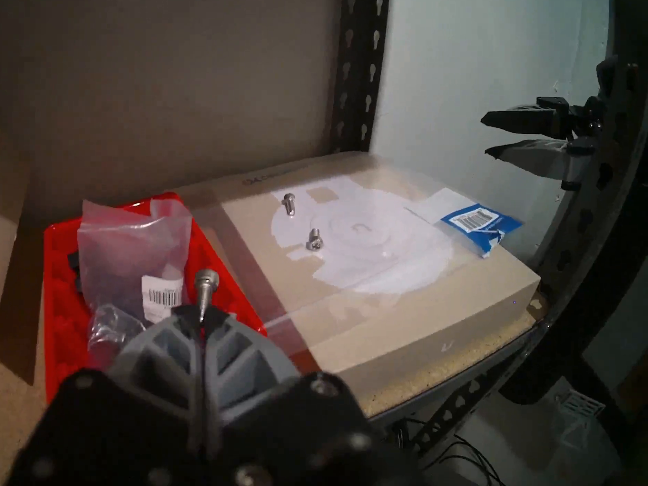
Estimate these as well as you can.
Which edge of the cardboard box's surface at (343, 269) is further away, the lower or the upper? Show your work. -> Normal (right, down, forward): x=0.12, y=-0.78, z=-0.61
Result: Upper.
